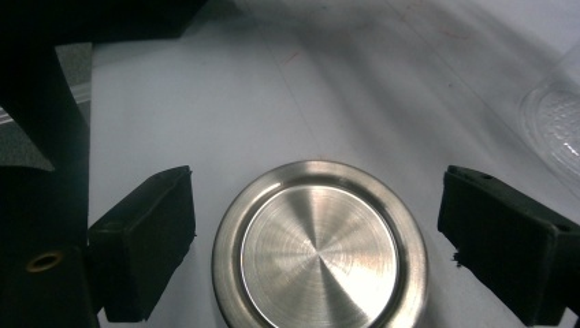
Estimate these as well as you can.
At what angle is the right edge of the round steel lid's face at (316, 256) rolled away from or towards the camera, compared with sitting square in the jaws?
Towards by 3 degrees
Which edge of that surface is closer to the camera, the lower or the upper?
Lower
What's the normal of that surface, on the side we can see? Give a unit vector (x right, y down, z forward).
[-0.05, -0.51, -0.86]
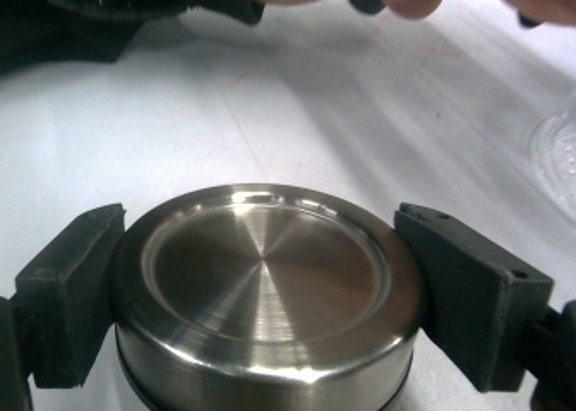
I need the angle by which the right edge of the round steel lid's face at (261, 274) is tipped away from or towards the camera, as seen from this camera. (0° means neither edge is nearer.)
Away by 5 degrees
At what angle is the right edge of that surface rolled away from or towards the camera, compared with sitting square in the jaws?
Towards by 1 degree
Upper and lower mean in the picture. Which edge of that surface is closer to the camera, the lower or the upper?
Lower
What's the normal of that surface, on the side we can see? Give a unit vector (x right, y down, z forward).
[0.10, -0.75, -0.65]
